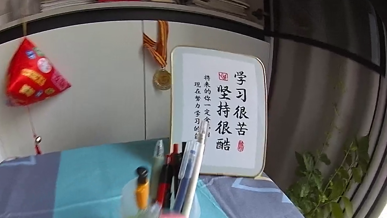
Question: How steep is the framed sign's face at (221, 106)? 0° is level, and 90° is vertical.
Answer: 65°

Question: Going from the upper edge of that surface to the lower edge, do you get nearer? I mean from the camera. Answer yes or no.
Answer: Yes

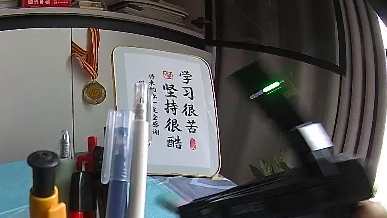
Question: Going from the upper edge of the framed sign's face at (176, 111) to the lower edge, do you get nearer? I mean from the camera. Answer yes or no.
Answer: Yes

